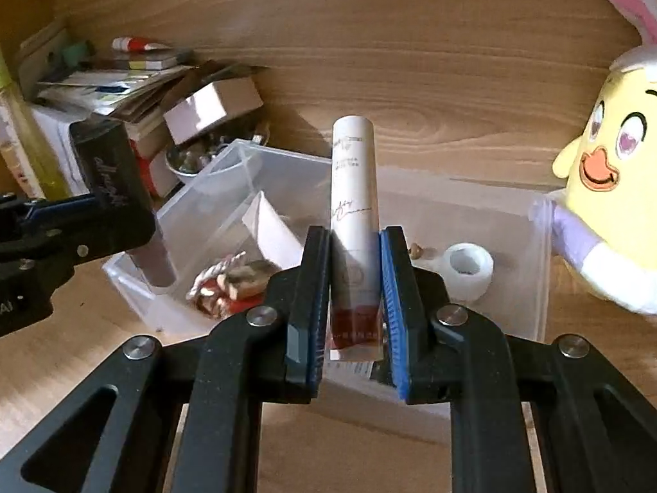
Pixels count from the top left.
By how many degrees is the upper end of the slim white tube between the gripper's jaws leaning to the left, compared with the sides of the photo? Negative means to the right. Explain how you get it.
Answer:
Ends: upper column 355, row 115; lower column 355, row 361
Result: 0
